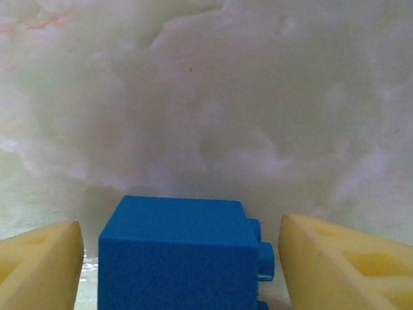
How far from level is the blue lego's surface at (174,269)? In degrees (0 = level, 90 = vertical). 6°
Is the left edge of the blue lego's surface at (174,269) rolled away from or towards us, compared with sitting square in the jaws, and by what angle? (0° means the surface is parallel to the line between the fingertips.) 1° away
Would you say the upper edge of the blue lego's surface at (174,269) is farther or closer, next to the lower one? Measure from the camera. closer
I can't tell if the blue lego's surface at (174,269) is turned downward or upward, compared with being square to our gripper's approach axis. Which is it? up
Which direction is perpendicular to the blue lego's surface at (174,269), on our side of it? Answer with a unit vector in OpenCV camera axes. (0.06, 0.09, -0.99)
